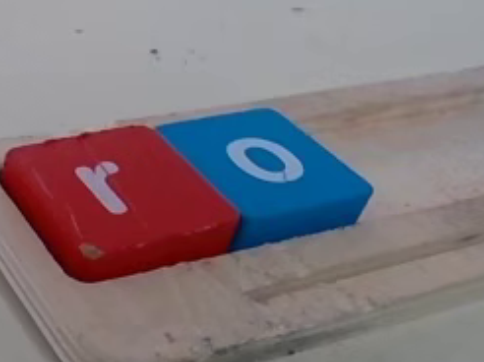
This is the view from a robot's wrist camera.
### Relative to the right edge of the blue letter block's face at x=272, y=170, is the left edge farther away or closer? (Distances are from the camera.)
Closer.

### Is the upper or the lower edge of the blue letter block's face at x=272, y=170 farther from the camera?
The upper edge.

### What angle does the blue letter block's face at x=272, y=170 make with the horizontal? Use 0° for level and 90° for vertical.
2 deg.

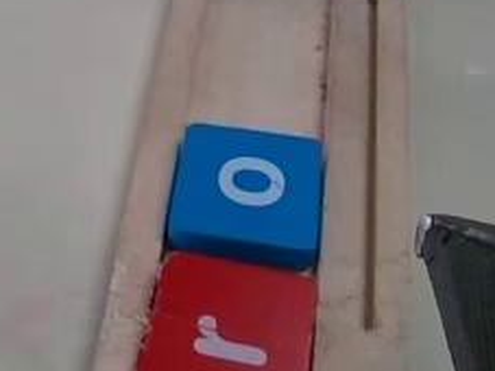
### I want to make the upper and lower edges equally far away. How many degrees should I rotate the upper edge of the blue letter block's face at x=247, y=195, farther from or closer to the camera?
Turn it 36 deg closer to the camera.

